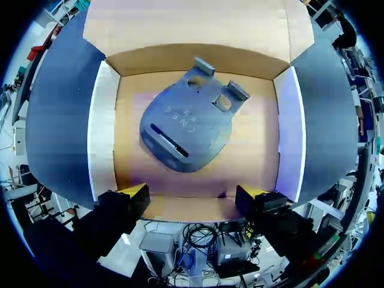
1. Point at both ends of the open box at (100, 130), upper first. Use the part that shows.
(112, 62) and (106, 199)
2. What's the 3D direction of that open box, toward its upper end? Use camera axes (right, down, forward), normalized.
x=-0.02, y=-1.00, z=0.00
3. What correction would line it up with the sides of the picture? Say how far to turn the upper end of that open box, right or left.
turn it 2 degrees left
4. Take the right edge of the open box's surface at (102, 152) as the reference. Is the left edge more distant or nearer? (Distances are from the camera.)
nearer
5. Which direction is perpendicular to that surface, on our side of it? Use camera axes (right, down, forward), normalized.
x=0.97, y=-0.04, z=-0.22
